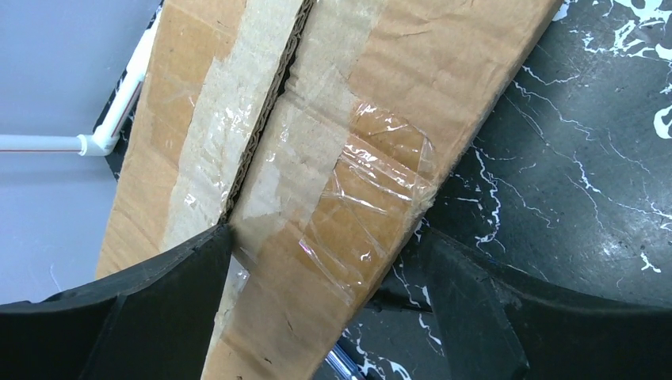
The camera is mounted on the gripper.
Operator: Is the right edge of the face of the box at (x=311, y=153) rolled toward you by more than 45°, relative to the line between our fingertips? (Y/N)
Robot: N
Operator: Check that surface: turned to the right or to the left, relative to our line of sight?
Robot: Left.
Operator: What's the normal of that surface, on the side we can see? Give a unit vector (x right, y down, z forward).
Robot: [-0.34, 0.14, -0.93]
